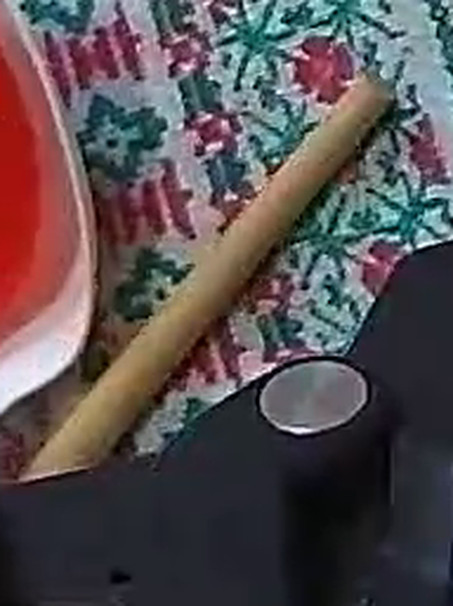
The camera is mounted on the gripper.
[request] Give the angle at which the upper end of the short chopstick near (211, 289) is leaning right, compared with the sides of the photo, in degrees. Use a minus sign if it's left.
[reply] 40
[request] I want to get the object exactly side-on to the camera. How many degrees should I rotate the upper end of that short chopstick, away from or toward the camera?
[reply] Turn it away from the camera by 37 deg
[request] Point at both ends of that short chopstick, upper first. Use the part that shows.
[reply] (384, 86) and (44, 493)
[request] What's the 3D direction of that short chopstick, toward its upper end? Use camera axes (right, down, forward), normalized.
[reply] (0.53, -0.61, -0.58)
